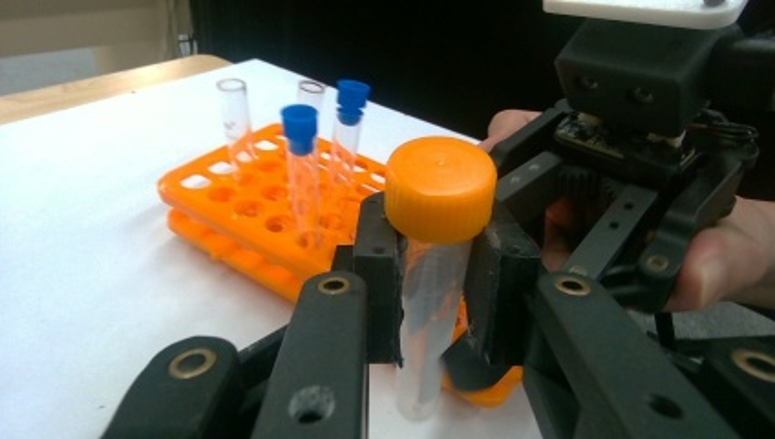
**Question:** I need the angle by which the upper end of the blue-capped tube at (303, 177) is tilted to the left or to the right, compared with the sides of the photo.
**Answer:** To the left by 3°

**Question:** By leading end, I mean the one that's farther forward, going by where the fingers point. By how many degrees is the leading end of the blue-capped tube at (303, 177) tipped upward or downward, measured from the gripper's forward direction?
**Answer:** Downward by 65°

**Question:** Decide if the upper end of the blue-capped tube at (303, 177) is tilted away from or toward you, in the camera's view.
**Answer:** Toward me

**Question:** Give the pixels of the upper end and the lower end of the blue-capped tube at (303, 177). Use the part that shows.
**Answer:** (300, 105) and (307, 246)

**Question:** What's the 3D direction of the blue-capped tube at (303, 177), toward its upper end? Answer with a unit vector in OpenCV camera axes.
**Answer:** x=0.10, y=-0.74, z=-0.67

